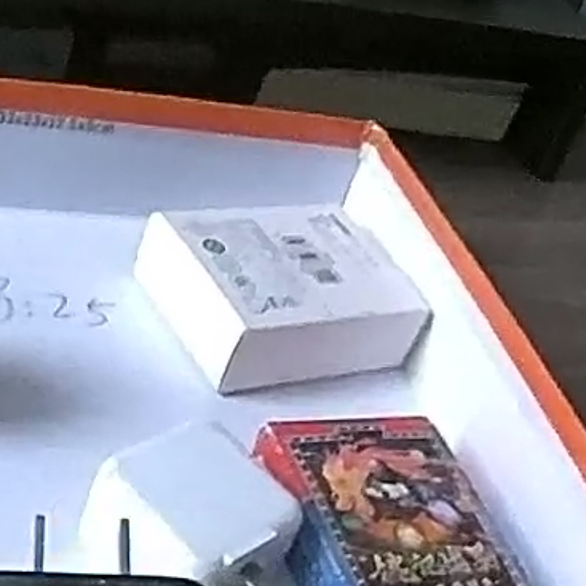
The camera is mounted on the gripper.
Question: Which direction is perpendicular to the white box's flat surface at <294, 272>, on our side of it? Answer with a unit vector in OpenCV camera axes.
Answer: x=0.36, y=-0.75, z=-0.55

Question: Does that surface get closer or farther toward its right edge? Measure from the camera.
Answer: Farther.

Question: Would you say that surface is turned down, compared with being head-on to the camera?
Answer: No.

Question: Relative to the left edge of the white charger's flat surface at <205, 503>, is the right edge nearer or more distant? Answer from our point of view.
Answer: More distant.

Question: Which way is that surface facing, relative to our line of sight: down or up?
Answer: Up.

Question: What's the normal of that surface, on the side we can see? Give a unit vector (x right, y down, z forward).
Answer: x=0.30, y=-0.79, z=-0.54

